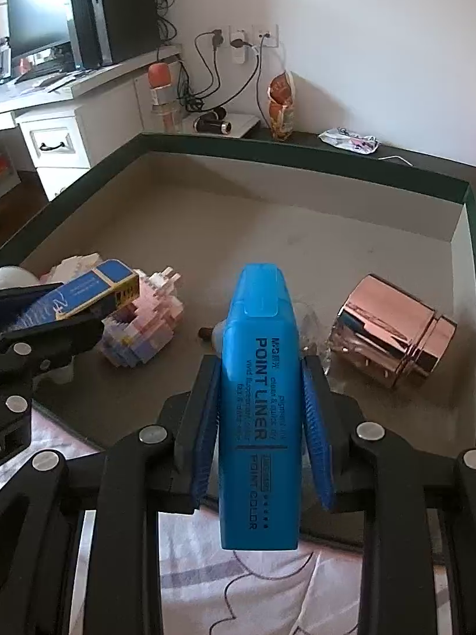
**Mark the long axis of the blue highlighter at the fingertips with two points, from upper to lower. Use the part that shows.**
(263,264) and (255,550)

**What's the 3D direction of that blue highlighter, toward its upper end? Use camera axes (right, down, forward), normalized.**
(0.05, -0.89, 0.46)

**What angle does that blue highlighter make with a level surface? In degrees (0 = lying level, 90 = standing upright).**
10 degrees

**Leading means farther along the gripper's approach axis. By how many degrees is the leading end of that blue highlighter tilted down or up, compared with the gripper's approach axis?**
41 degrees up

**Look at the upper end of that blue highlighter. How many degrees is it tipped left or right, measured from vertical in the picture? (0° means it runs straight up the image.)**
2 degrees right

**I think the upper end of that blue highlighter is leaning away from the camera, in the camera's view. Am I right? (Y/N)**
Y

